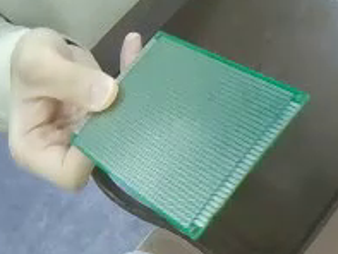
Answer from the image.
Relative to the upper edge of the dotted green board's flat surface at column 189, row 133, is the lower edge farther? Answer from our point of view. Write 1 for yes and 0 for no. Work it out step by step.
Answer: Normal (right, down, forward): [-0.45, -0.51, -0.73]
Result: 0
